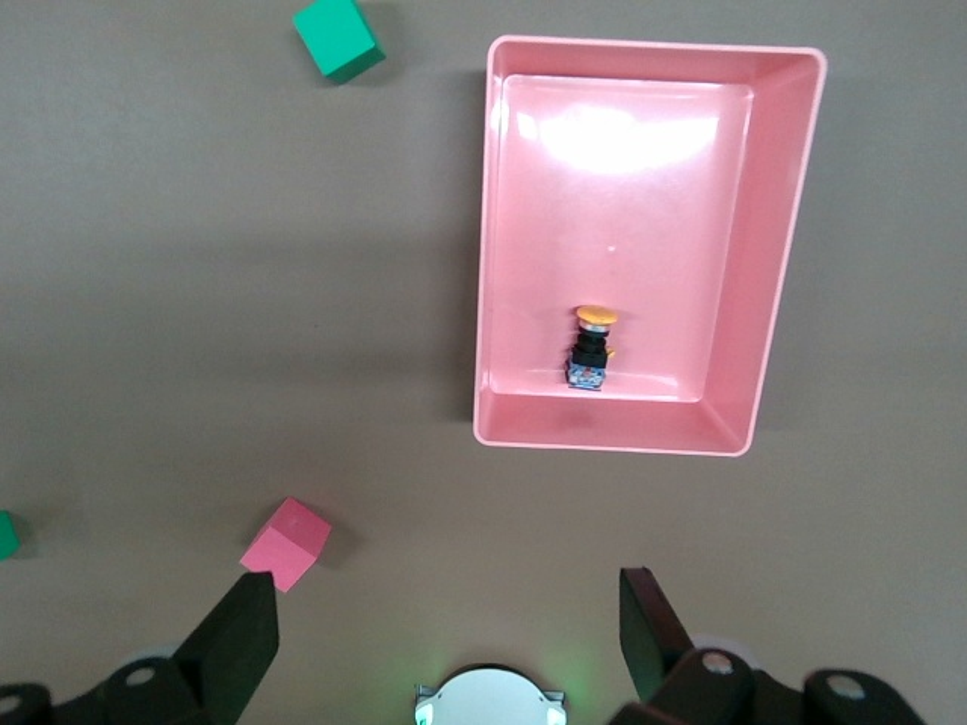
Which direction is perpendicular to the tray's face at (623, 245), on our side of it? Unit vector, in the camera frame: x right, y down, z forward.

(-0.04, 0.33, -0.94)

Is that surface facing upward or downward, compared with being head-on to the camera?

down

